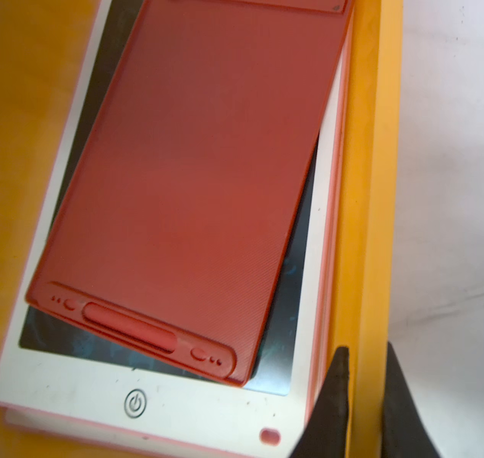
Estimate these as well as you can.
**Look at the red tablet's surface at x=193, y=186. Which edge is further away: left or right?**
Left

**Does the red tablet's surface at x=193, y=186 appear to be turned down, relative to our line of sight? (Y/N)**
N

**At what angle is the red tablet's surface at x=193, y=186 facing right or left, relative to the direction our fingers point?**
6° left

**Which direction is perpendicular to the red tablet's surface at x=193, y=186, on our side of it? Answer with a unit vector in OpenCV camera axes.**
(-0.49, -0.14, -0.86)

